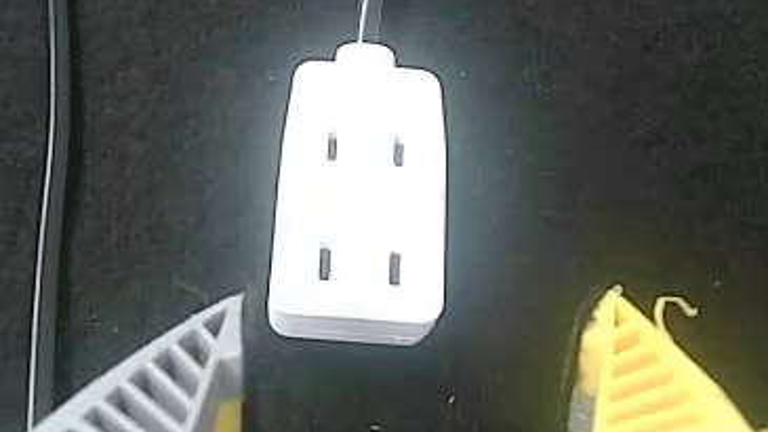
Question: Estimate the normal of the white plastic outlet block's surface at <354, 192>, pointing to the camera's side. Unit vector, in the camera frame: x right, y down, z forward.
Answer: x=0.08, y=-0.51, z=-0.86

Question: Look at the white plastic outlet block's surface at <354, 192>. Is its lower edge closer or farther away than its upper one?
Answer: closer

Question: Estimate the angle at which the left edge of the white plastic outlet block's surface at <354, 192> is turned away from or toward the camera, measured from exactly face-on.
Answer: 4 deg toward the camera

